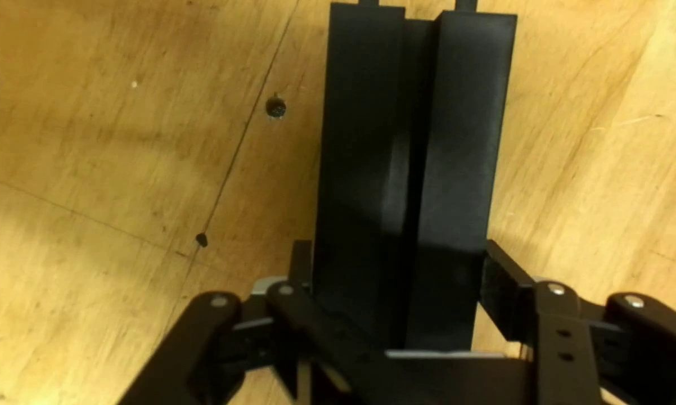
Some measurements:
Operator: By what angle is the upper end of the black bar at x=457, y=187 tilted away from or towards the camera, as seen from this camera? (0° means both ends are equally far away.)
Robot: 6 deg towards.
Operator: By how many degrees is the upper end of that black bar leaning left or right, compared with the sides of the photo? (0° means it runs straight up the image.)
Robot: 7 deg right.
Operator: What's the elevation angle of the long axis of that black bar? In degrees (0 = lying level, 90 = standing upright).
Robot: 5 deg.
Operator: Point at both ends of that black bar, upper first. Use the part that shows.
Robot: x=478, y=10 and x=438, y=353
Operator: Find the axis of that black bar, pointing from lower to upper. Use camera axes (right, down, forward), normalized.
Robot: x=0.07, y=-0.99, z=-0.14
